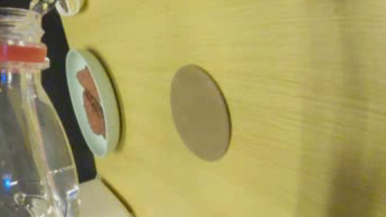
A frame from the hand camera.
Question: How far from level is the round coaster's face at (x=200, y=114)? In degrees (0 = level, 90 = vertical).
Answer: 2 degrees

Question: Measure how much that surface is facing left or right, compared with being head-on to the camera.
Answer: 60 degrees left

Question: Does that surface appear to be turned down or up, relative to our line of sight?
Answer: Down

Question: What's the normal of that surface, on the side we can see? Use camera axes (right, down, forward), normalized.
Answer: x=-0.86, y=0.15, z=-0.48

